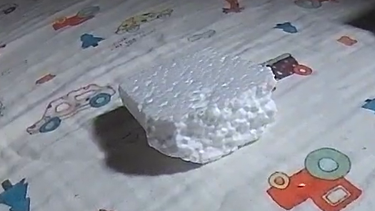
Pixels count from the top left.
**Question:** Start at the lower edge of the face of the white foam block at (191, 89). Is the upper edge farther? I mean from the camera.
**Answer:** yes

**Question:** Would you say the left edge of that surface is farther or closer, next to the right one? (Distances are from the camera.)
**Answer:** farther

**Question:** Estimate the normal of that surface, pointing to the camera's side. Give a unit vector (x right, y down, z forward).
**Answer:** x=-0.16, y=-0.85, z=-0.51

